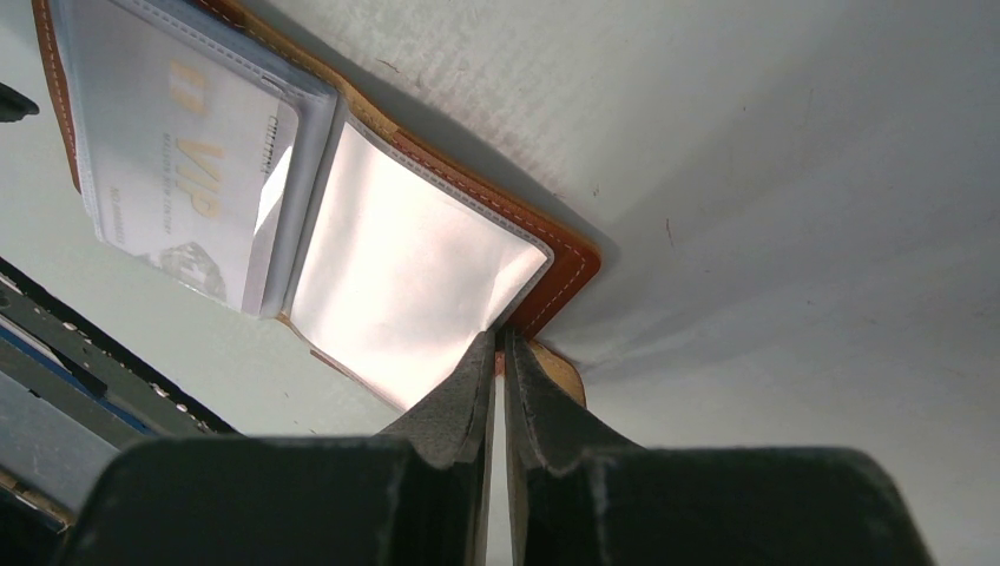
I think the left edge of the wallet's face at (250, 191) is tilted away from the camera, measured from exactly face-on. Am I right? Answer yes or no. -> Yes
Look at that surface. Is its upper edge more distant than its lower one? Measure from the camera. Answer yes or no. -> No
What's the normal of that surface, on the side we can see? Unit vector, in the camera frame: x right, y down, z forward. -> x=-0.22, y=0.64, z=-0.74
